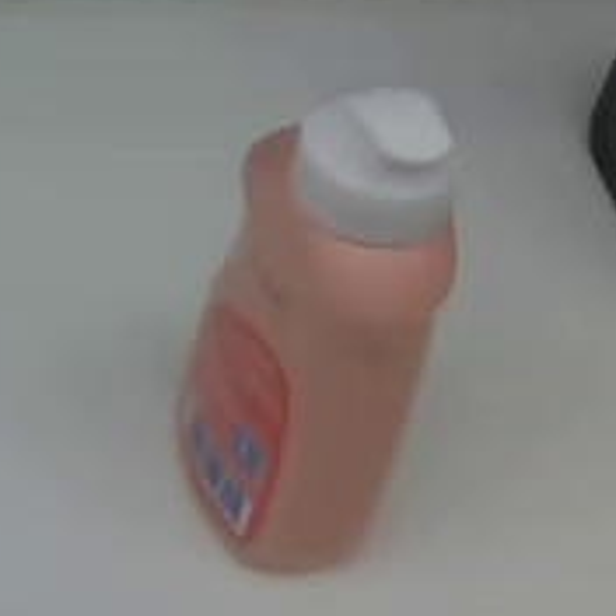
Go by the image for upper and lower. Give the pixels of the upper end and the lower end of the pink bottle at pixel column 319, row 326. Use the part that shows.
column 369, row 83 and column 270, row 569
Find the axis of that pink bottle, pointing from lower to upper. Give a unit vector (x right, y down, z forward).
x=0.14, y=-0.73, z=-0.67
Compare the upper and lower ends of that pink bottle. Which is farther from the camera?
lower
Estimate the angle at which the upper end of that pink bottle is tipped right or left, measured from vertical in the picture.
12° right
